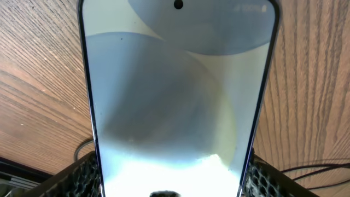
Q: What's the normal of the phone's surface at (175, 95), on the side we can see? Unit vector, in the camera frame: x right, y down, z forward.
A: (-0.03, 0.37, -0.93)
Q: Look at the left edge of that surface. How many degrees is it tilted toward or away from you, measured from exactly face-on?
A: 2 degrees away
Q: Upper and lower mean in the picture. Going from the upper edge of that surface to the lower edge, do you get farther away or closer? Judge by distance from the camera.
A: farther away
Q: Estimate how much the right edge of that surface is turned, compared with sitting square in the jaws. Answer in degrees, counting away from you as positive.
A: -1
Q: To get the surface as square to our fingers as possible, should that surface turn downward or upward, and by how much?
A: turn it 4 degrees down
